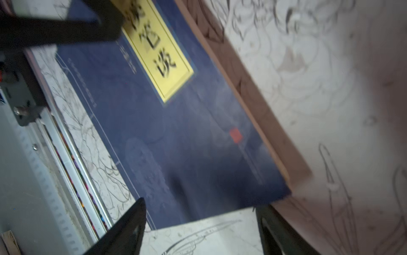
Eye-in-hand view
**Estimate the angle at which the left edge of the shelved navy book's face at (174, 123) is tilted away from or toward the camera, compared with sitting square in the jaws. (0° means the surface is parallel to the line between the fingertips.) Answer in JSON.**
{"direction": "away", "degrees": 27}

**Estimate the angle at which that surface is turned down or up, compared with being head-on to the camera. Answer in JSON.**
{"direction": "down", "degrees": 14}

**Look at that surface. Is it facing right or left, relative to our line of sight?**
left

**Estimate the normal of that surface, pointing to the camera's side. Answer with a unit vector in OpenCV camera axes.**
[-0.42, 0.22, -0.88]

